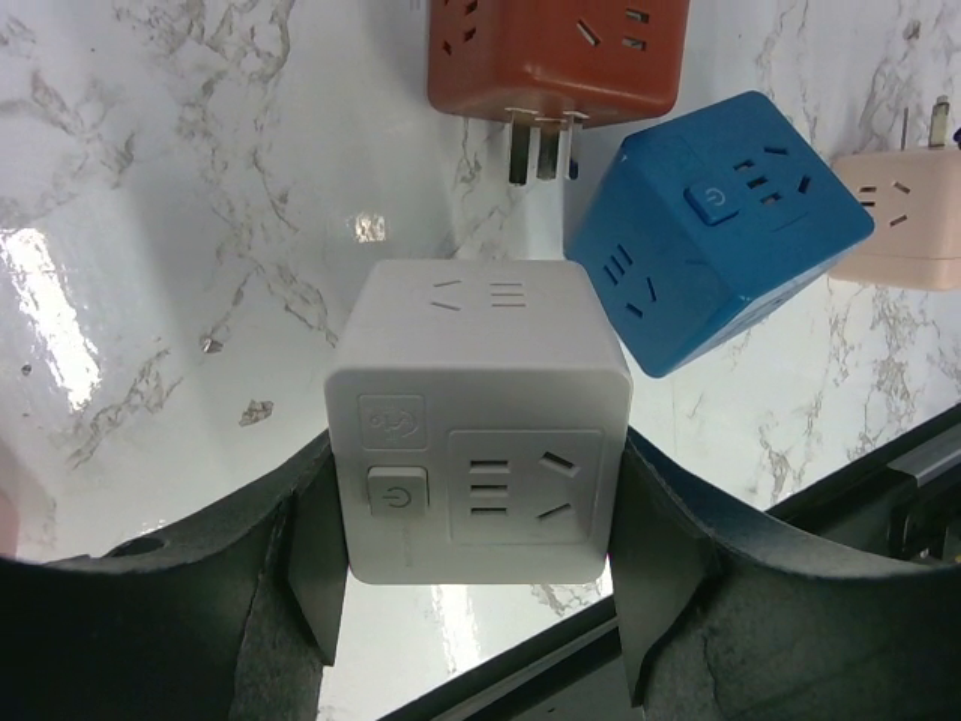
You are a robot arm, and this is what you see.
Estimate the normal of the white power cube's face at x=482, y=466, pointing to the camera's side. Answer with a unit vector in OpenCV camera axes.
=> [0.03, 0.43, -0.90]
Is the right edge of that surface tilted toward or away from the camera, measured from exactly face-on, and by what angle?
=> 3° away.
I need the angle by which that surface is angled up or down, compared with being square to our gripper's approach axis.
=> 25° up.
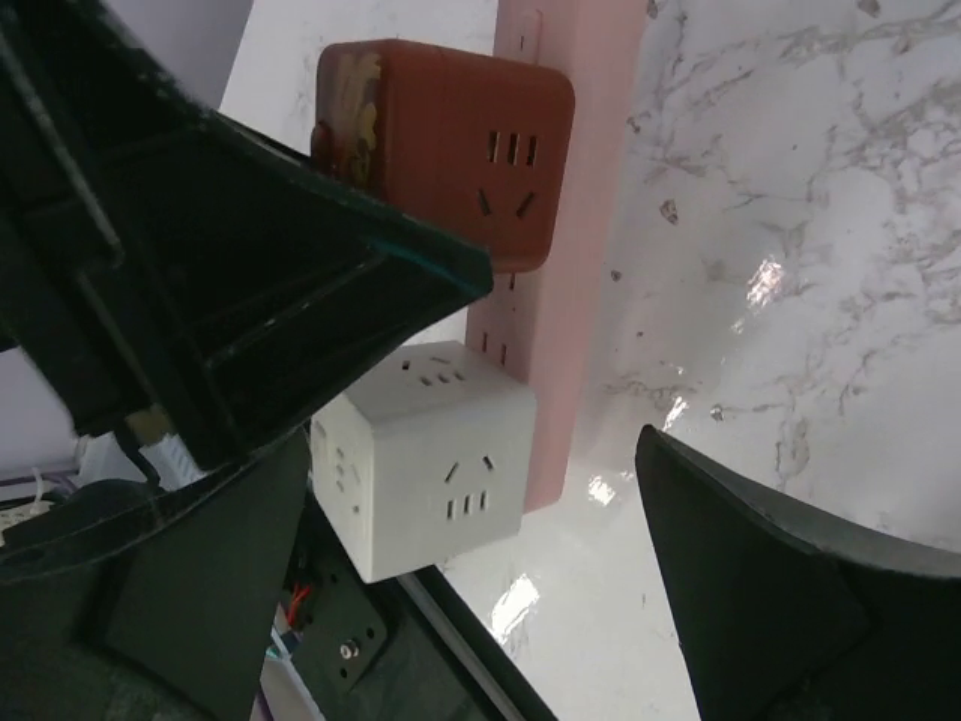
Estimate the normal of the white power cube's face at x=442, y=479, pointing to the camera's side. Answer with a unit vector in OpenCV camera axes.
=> [0.50, 0.35, -0.79]
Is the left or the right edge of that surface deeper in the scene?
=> Right.
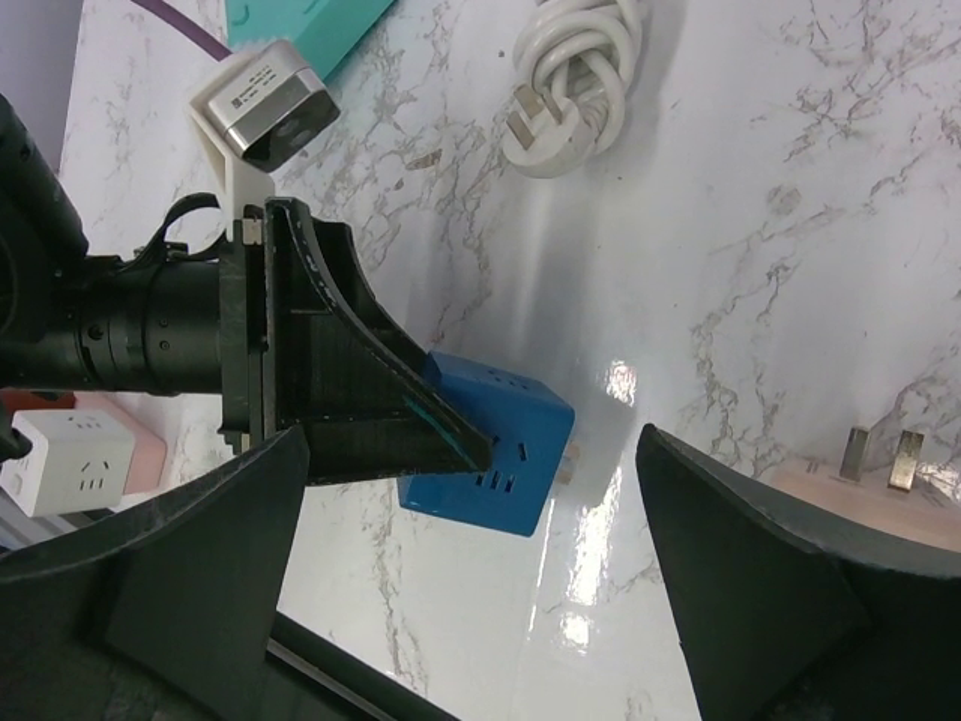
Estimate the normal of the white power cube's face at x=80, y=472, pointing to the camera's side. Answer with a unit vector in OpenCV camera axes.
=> [0.81, 0.28, -0.51]
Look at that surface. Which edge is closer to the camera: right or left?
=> Left.
